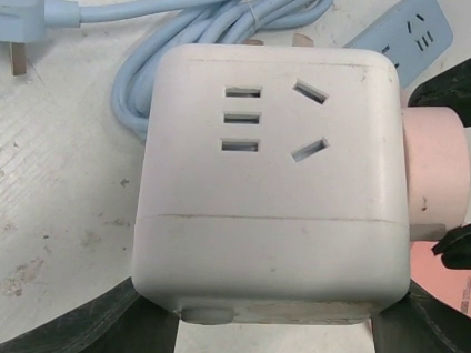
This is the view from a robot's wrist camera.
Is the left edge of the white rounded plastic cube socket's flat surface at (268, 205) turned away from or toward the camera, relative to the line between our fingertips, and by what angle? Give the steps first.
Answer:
Normal (right, down, forward): (-0.06, -0.36, -0.93)
Line between the fingertips: (0.99, 0.00, -0.13)
Result: 3 degrees toward
